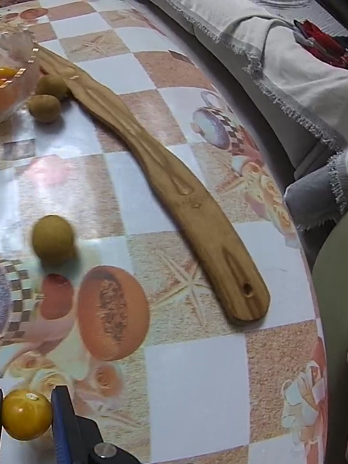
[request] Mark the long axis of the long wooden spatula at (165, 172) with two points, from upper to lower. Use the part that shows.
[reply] (37, 51) and (255, 323)
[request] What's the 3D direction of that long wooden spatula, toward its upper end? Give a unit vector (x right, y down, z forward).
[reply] [-0.52, -0.81, 0.27]
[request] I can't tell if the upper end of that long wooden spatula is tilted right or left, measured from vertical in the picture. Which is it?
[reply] left
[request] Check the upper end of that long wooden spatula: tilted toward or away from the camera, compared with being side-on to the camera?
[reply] away from the camera
